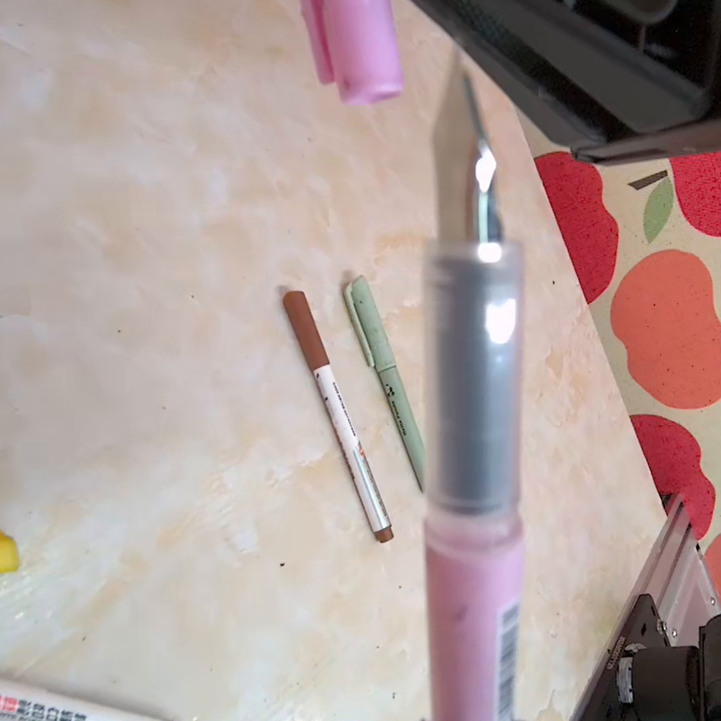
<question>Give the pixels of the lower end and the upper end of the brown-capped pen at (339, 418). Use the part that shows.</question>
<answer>(387, 541) and (290, 290)</answer>
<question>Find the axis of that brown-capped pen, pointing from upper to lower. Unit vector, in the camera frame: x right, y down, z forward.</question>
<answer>[0.36, 0.93, -0.09]</answer>
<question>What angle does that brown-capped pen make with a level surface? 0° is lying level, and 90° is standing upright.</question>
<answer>1 degree</answer>
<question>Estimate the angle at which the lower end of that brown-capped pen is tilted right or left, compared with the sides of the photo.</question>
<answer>21 degrees right</answer>
